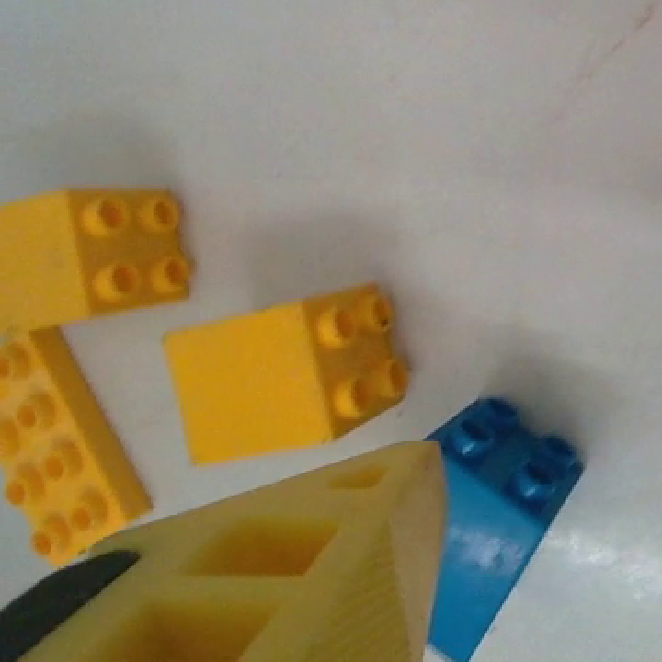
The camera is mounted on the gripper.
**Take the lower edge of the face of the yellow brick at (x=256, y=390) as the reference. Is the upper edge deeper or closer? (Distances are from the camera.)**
Closer

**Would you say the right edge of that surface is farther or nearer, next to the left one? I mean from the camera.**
Nearer

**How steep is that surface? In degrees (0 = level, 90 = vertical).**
0°

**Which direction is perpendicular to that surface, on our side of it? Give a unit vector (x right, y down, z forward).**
[-0.54, 0.17, -0.82]

